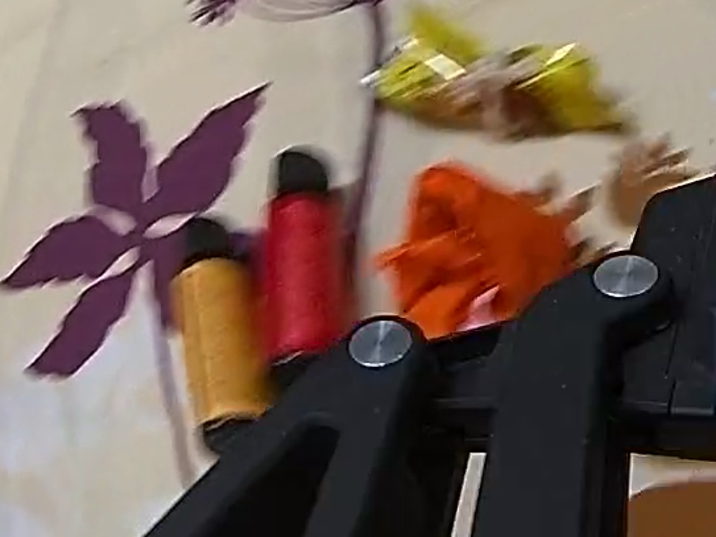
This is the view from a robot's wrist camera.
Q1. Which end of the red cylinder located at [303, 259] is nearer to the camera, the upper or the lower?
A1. the lower end

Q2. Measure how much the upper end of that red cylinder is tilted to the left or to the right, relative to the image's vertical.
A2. 0°

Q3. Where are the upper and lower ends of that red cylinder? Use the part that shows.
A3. [307, 149] and [307, 368]

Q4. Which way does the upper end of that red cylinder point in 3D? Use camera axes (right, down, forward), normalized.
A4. [0.00, -0.82, 0.57]

